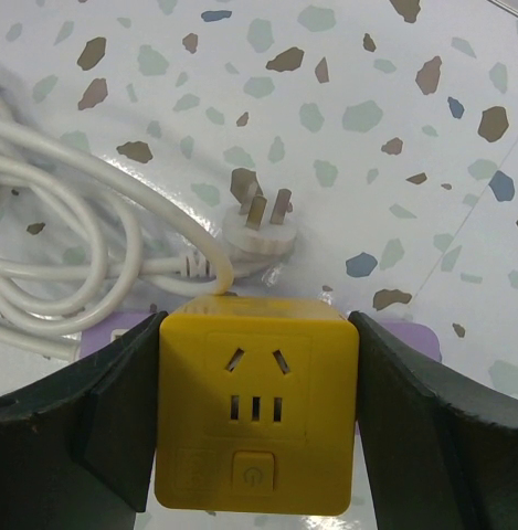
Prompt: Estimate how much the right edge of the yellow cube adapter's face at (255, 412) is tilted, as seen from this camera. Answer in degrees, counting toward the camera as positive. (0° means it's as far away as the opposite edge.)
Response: 2

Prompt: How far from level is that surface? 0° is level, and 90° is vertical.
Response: 3 degrees.

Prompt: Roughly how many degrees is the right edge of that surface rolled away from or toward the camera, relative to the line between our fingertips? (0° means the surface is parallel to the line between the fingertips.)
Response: 0 degrees.

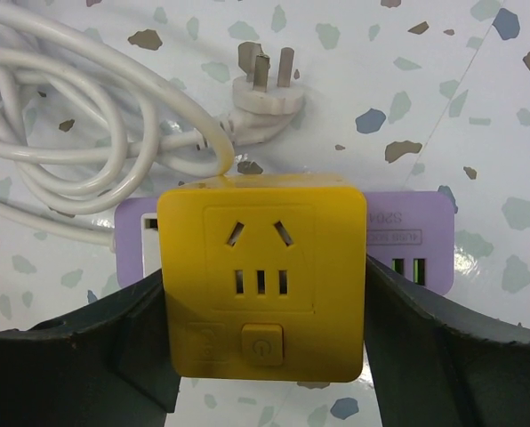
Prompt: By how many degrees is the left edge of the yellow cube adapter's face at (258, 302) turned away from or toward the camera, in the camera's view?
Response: Away by 7 degrees.

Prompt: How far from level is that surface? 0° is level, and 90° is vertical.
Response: 7 degrees.

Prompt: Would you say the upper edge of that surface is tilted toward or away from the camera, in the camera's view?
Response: Toward.

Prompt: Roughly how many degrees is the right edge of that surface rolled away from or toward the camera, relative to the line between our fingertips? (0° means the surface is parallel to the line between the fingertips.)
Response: Toward by 3 degrees.

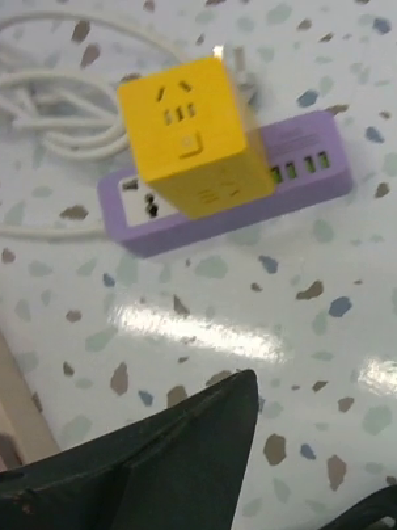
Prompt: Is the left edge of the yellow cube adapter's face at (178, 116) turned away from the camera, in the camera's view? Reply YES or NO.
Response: YES

